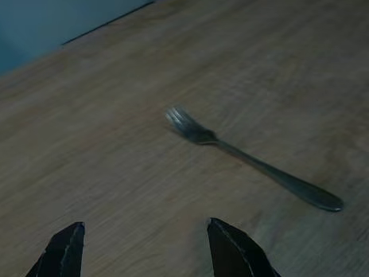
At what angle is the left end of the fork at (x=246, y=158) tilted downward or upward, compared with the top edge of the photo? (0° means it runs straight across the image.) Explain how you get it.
Ends: left (x=164, y=115); right (x=342, y=209)
Result: Up by 28°.

